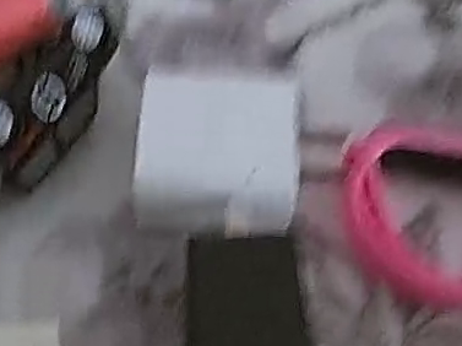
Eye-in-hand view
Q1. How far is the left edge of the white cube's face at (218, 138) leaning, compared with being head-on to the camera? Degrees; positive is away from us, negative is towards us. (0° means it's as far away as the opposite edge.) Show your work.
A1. Normal (right, down, forward): x=0.06, y=-0.47, z=-0.88
Result: -3

